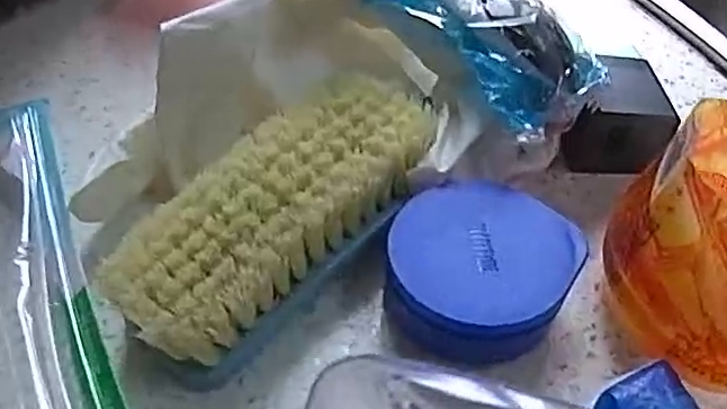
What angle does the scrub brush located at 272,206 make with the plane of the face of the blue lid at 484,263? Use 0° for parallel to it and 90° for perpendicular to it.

2 deg

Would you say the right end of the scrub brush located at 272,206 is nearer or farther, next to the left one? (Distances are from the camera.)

Farther

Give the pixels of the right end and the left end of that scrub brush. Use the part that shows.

416,89 and 138,335

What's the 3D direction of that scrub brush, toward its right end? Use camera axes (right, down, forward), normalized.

[0.65, -0.60, 0.47]

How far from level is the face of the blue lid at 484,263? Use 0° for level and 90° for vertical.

2 deg

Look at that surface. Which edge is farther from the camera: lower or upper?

Upper

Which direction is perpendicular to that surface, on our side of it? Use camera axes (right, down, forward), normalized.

[0.01, -0.66, -0.75]

